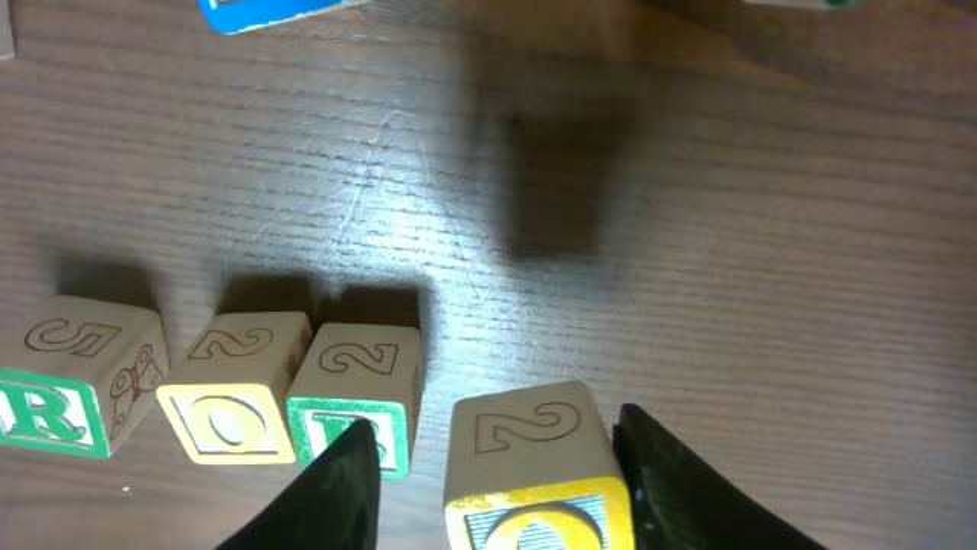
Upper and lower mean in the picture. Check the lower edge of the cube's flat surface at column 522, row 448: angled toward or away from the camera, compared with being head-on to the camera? toward the camera
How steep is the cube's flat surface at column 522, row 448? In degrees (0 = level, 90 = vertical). 83°
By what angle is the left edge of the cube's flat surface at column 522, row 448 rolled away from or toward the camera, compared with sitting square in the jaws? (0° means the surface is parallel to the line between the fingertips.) away from the camera by 10°
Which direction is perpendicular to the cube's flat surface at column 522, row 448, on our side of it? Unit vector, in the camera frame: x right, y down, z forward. [-0.17, -0.90, -0.41]
